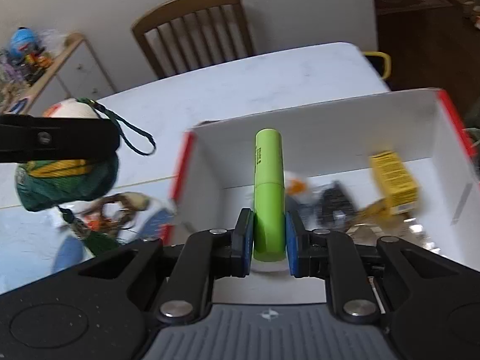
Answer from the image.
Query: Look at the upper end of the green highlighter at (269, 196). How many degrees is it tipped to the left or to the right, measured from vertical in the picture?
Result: Right by 1°.
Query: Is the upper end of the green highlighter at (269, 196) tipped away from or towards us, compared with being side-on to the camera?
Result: Away.
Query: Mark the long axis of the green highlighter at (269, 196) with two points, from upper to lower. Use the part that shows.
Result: (270, 128) and (268, 264)
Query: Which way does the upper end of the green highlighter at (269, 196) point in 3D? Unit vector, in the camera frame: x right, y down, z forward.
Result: (0.07, -0.81, 0.58)
